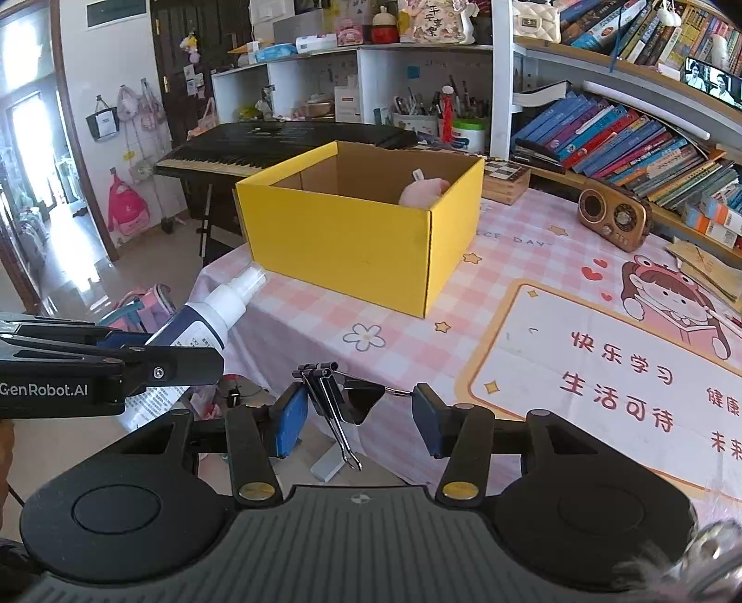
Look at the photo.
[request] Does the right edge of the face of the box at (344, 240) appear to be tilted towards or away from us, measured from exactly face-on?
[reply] Towards us
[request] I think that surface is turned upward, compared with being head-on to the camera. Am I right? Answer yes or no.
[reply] No
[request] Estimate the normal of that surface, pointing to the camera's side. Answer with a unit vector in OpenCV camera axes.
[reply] (-0.48, 0.56, -0.67)
